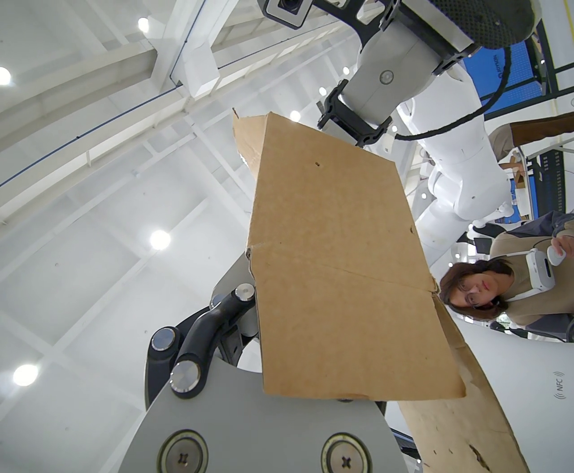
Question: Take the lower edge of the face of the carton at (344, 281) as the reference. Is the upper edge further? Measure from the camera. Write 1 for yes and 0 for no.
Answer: 1

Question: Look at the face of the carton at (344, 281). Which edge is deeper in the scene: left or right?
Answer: The right edge

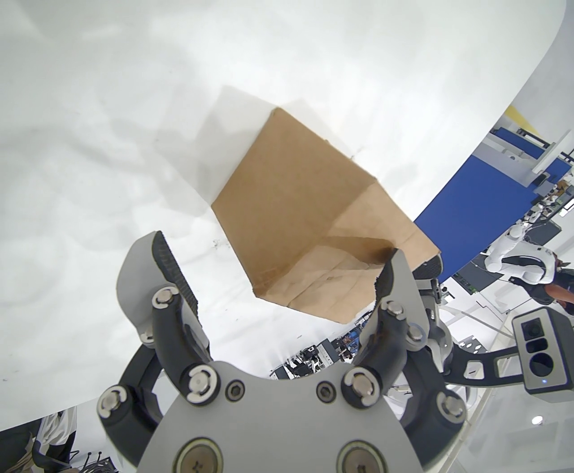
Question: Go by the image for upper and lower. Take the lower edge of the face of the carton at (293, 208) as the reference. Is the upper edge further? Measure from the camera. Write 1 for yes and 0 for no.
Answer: 1

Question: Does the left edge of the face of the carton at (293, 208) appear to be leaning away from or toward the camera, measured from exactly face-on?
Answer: Away from the camera

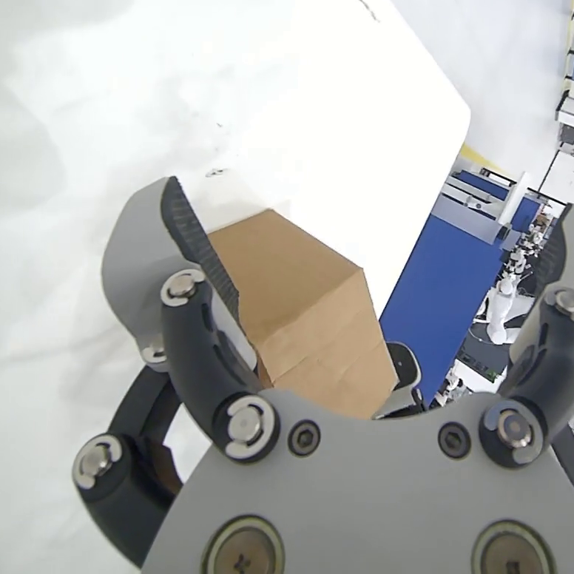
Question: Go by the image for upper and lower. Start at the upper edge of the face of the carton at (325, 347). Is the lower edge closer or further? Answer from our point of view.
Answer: Further

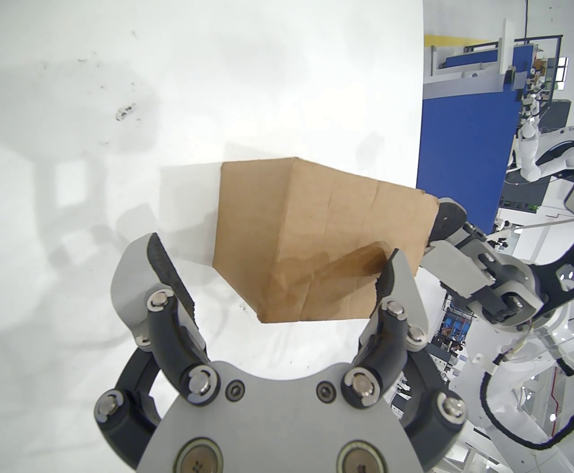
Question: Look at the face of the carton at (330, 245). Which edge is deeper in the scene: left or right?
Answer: The right edge

